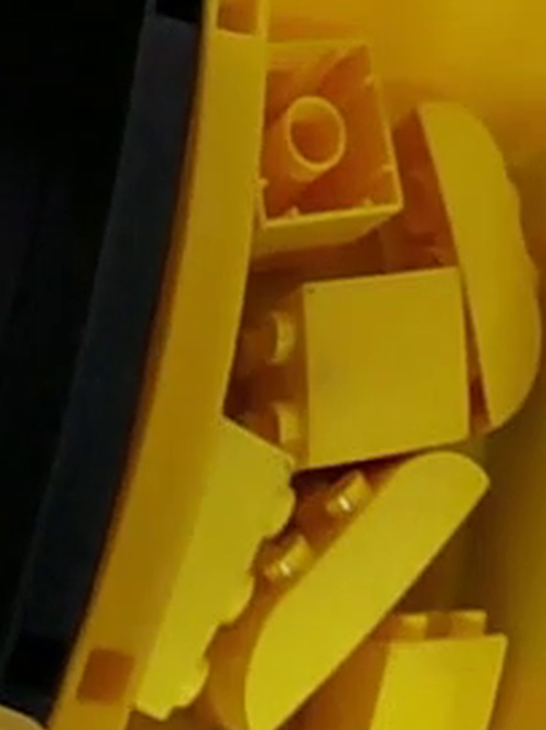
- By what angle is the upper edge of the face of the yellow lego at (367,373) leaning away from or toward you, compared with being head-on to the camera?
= 7 degrees away
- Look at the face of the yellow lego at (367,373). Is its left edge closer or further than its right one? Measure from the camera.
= Closer
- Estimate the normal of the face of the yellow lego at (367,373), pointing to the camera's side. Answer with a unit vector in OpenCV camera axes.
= (0.40, -0.11, -0.91)
